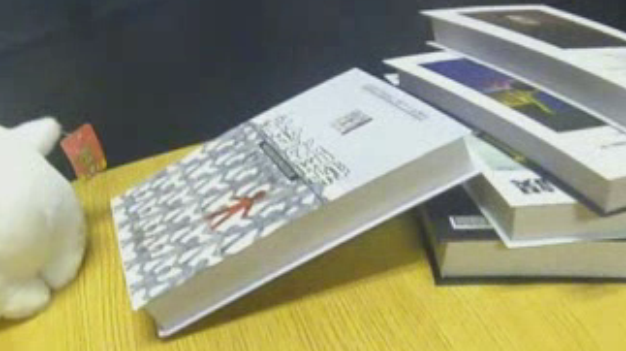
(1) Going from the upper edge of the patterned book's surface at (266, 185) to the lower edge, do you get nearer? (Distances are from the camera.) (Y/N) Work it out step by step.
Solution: Normal (right, down, forward): x=-0.41, y=-0.76, z=-0.50
Result: Y
